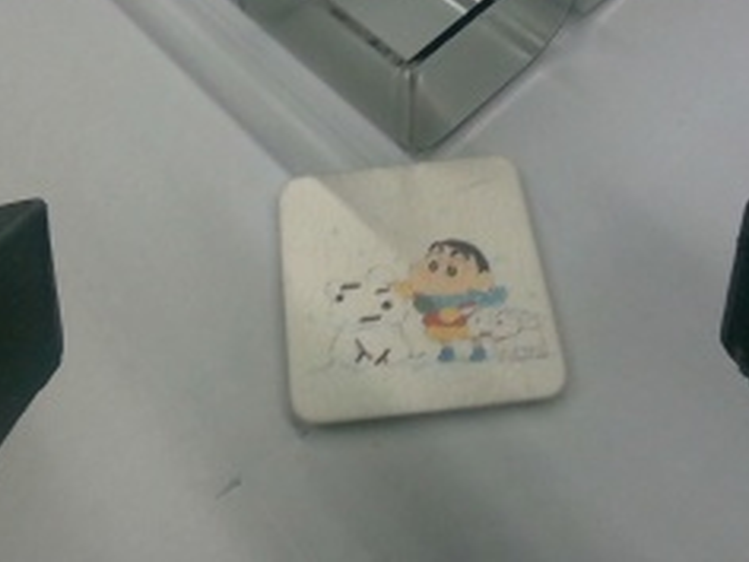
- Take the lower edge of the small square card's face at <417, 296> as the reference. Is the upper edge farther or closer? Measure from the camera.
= Farther.
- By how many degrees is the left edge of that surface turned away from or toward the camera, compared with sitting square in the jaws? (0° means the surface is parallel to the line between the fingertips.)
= Away from the camera by 6 degrees.
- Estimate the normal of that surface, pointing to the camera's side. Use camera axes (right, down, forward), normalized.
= [-0.04, -0.39, -0.92]
